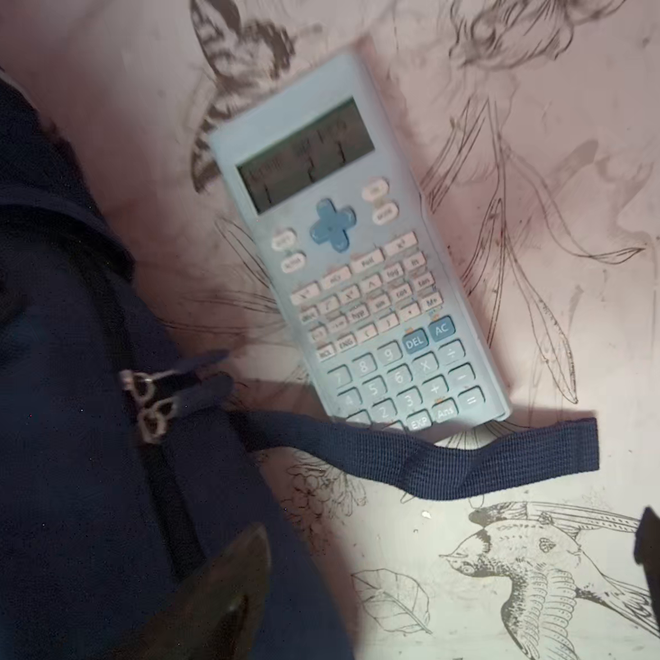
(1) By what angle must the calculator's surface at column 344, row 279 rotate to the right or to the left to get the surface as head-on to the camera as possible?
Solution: turn it 22 degrees to the right
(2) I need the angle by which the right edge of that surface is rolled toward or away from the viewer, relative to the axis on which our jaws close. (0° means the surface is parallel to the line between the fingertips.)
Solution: 7 degrees toward the viewer
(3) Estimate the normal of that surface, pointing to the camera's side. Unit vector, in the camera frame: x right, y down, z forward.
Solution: (-0.41, 0.10, -0.91)
